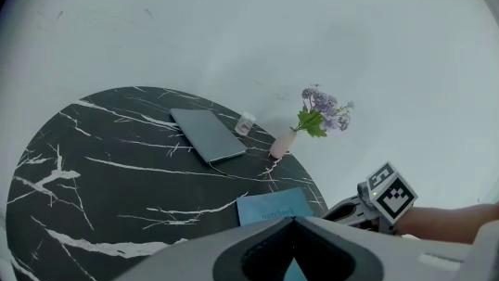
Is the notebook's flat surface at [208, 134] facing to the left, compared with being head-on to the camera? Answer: No.
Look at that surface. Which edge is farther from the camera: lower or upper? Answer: The upper edge.
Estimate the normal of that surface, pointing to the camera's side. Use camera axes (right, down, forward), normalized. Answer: (0.45, -0.77, -0.46)
